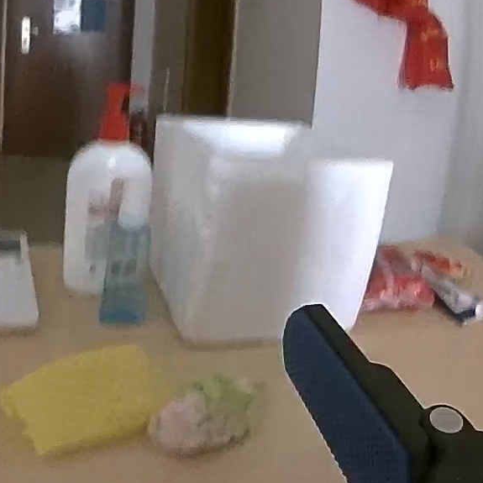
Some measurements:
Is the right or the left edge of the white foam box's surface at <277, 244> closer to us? the left edge
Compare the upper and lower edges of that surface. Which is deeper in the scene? the lower edge
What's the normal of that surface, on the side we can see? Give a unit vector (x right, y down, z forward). [0.36, 0.39, -0.85]
